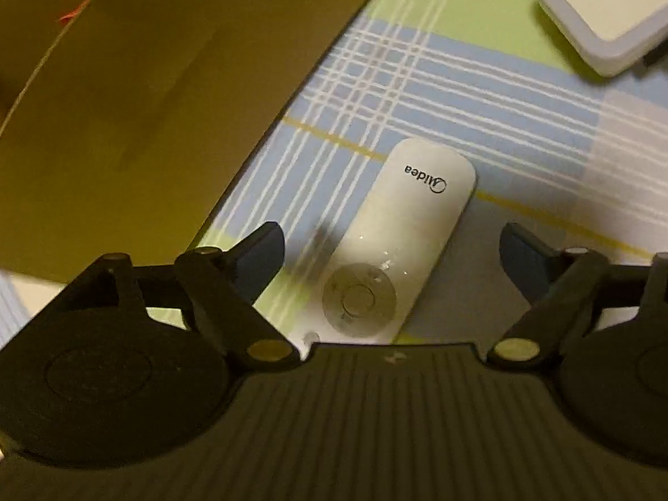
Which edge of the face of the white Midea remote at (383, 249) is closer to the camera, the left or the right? The right edge
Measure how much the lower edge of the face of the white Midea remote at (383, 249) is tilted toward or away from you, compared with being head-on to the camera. Toward me by 7°
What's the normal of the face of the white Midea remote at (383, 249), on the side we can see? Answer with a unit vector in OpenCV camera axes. [-0.28, -0.13, -0.95]
